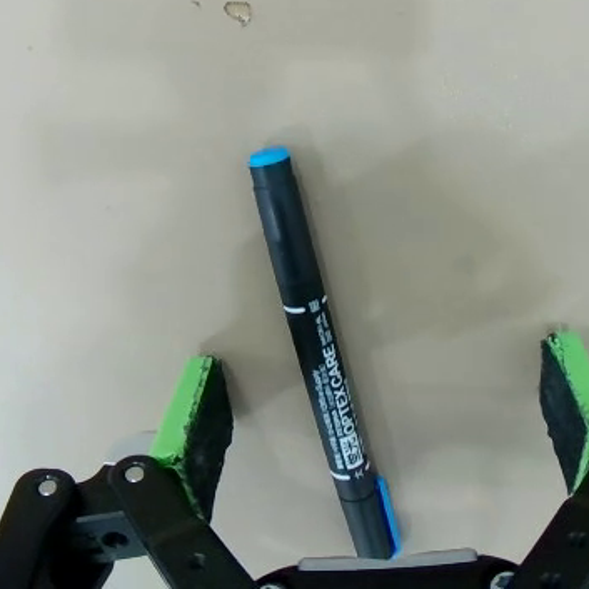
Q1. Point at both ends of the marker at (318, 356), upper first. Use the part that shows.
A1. (264, 149) and (380, 560)

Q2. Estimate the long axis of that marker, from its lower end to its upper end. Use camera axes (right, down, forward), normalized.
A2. (-0.24, -0.88, -0.41)

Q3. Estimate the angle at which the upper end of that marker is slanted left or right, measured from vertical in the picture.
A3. 16 deg left

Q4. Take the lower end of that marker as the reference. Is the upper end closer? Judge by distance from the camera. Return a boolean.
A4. true

